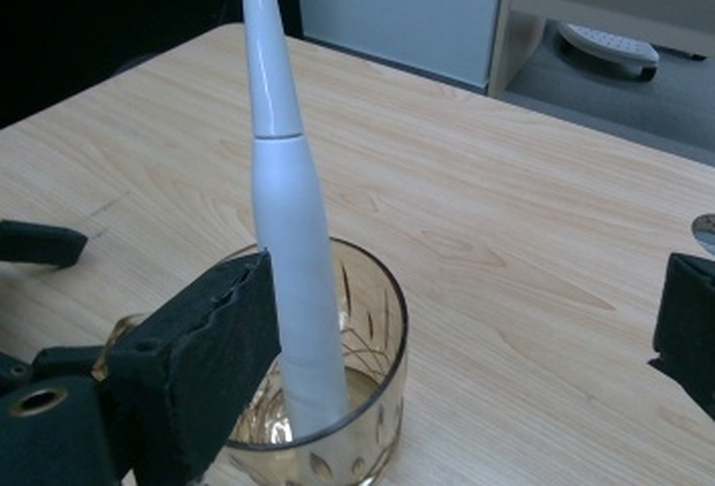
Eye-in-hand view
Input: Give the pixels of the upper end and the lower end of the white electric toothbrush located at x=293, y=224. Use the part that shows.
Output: x=259, y=0 and x=326, y=431
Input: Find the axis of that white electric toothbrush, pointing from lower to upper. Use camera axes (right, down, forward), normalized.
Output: x=-0.10, y=-0.95, z=-0.30
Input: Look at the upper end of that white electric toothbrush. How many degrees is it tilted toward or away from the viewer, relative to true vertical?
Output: 31° away from the viewer
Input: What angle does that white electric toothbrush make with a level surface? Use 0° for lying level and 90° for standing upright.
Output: 58°
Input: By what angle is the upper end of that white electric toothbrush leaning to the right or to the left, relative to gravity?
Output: 8° to the right
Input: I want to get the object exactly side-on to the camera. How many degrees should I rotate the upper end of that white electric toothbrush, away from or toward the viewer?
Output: turn it 17° away from the viewer
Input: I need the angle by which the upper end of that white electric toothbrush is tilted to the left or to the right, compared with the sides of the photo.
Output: 9° to the left
